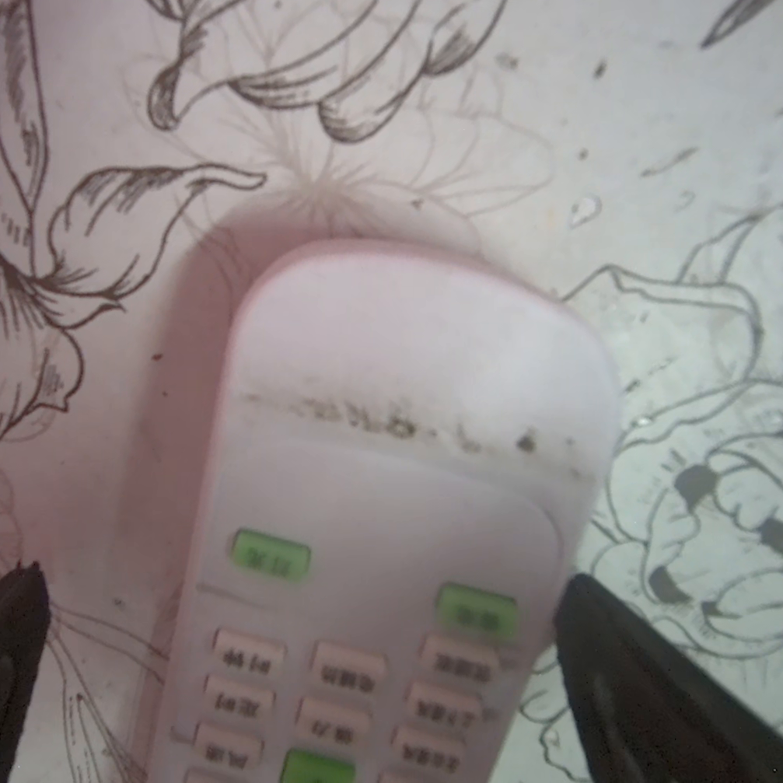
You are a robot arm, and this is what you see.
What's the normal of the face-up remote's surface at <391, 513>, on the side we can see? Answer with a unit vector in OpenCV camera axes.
(0.10, 0.35, -0.93)
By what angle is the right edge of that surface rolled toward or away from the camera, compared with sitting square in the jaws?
Toward by 5 degrees
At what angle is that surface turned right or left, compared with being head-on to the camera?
Right by 6 degrees
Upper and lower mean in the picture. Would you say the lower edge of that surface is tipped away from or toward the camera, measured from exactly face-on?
Away
